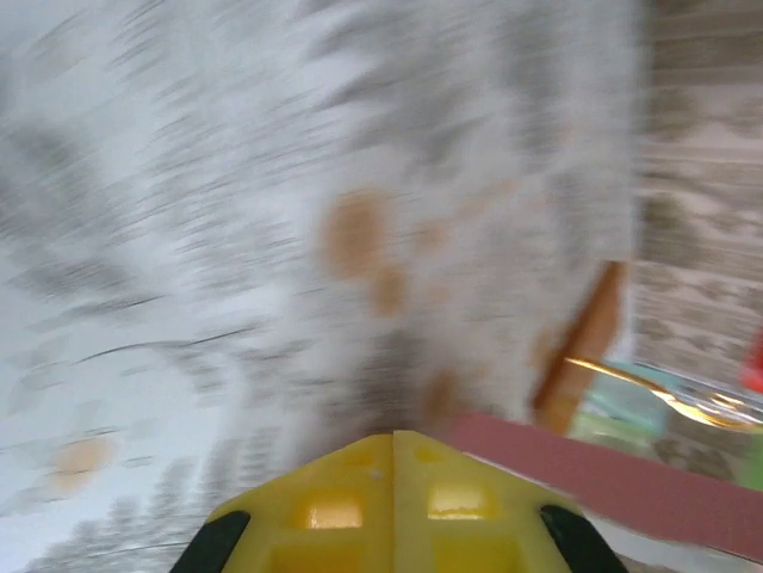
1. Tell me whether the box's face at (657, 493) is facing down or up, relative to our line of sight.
Up
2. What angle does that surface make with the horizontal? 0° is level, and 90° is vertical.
85°
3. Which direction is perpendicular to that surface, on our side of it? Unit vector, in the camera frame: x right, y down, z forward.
(-0.23, -0.85, -0.48)
